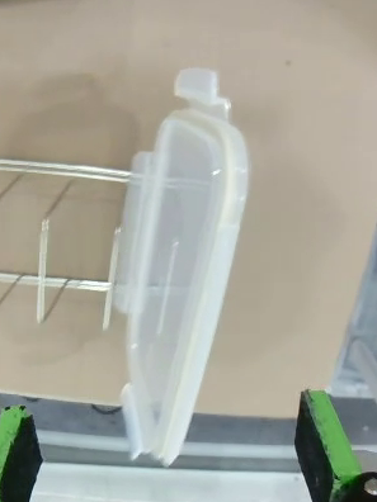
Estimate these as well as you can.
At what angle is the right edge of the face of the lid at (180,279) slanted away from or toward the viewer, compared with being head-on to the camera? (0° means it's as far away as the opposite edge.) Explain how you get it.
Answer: Normal (right, down, forward): [-0.96, -0.11, -0.26]
Result: 76° toward
